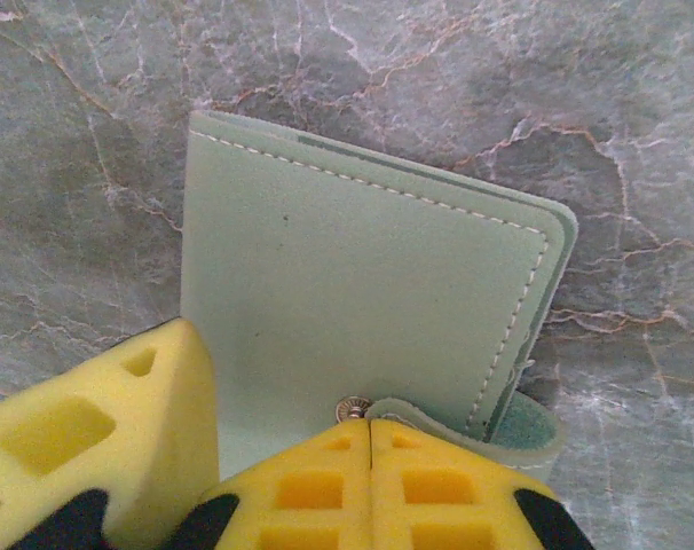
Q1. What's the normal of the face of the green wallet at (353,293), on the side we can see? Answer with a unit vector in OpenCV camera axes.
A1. [-0.37, 0.30, -0.88]

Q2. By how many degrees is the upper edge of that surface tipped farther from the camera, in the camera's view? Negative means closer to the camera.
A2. -21

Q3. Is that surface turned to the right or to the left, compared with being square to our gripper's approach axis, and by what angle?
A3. 19 degrees left.

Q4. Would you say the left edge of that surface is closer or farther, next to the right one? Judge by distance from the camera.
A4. Farther.

